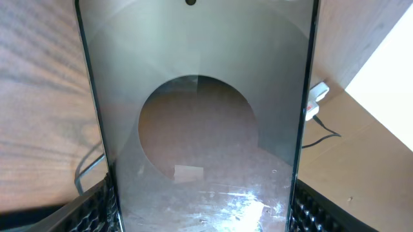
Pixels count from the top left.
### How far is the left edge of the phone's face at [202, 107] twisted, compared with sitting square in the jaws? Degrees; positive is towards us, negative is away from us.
-3

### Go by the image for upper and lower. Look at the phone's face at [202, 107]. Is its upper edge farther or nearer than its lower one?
nearer

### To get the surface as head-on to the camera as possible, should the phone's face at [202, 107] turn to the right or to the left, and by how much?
turn it right by 5 deg

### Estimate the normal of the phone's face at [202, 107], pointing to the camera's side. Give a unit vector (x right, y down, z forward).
[-0.06, 0.32, -0.95]

